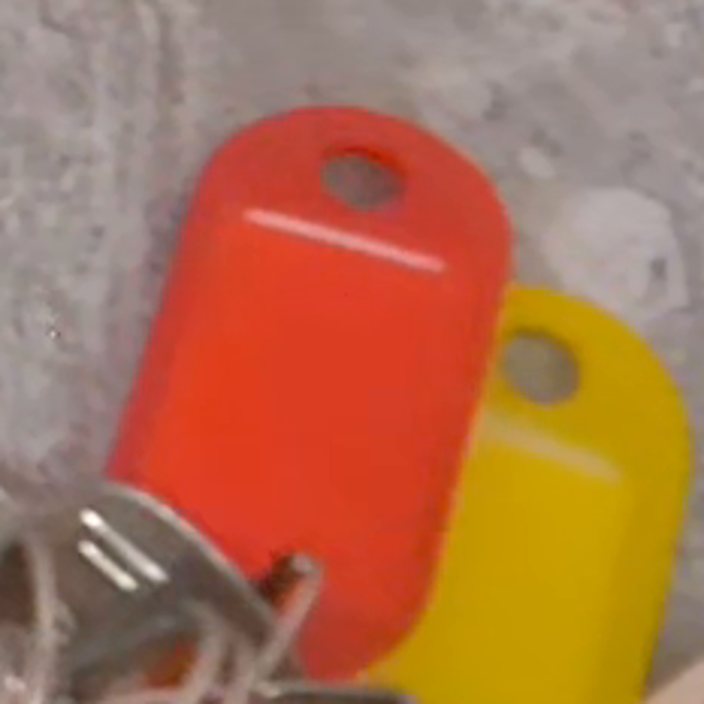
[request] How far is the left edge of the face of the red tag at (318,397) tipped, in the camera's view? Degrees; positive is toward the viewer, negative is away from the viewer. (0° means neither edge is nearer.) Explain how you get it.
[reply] Normal (right, down, forward): [0.23, -0.20, -0.95]
Result: 13
